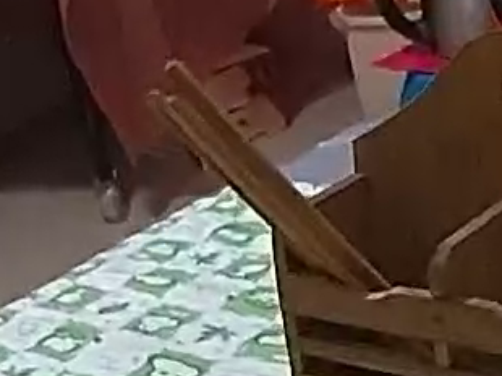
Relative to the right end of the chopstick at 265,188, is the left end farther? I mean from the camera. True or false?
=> False.
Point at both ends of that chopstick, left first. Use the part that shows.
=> 154,78 and 377,297
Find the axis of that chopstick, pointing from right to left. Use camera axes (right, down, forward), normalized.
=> [-0.68, -0.66, -0.31]
